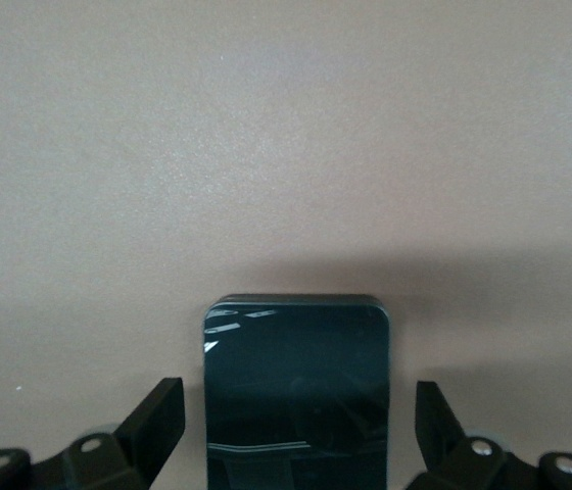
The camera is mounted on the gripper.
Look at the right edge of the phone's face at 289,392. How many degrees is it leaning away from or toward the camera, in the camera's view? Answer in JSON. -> {"direction": "toward", "degrees": 6}
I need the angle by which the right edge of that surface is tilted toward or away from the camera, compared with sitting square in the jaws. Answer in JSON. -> {"direction": "none", "degrees": 0}
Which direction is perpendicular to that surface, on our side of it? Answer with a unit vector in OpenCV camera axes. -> x=-0.11, y=0.05, z=-0.99
